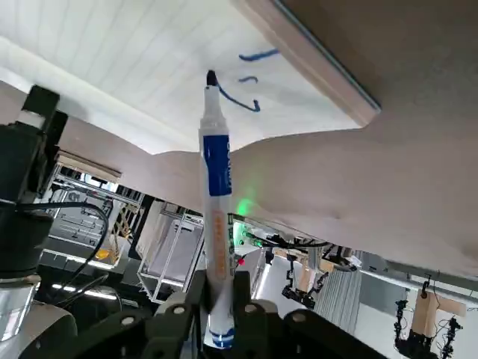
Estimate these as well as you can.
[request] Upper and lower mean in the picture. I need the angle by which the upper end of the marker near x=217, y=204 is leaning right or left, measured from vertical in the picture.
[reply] left by 3 degrees
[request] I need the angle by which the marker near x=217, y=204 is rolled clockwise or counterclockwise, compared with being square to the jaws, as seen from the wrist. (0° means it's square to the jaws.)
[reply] counterclockwise by 2 degrees
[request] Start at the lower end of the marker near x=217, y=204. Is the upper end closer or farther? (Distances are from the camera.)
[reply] closer
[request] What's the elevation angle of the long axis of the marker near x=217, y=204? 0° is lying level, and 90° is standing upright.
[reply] 60 degrees
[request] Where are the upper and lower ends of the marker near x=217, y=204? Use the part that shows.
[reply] x=210, y=70 and x=225, y=348
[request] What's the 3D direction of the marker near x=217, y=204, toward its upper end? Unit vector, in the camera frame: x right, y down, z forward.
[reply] [-0.04, -0.99, -0.16]
